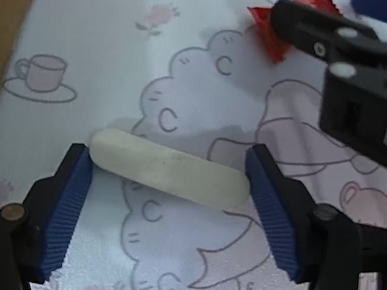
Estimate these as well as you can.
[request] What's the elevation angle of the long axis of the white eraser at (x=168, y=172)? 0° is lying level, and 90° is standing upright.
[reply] 5 degrees.
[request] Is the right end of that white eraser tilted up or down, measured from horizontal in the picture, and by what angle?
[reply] 20 degrees down.
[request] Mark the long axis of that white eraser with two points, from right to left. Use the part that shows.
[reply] (x=247, y=199) and (x=90, y=140)
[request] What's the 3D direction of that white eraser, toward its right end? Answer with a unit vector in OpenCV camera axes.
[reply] x=0.94, y=0.34, z=0.01
